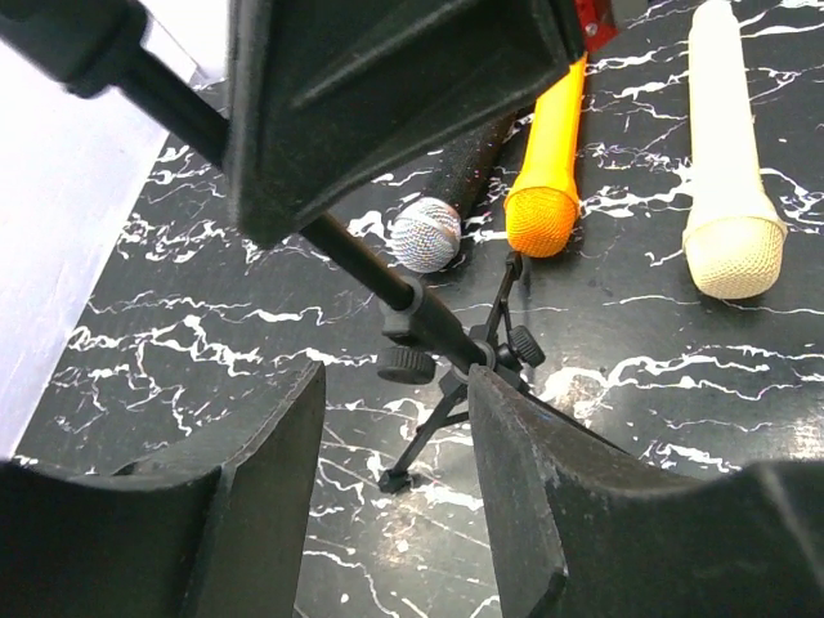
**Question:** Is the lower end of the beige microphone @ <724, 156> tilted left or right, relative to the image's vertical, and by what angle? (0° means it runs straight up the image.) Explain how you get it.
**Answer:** Ends: lower <739, 298>; upper <709, 0>
Result: right by 6 deg

